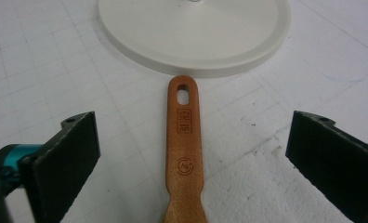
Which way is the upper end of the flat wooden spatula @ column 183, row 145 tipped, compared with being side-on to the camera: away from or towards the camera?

away

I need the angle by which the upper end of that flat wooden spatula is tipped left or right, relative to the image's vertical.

2° left

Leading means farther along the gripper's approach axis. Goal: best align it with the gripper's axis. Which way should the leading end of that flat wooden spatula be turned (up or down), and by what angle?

turn it 41° down

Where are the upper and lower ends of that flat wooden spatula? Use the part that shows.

column 181, row 76 and column 186, row 222

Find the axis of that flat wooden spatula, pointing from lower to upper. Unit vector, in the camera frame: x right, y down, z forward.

(-0.03, -0.86, 0.52)

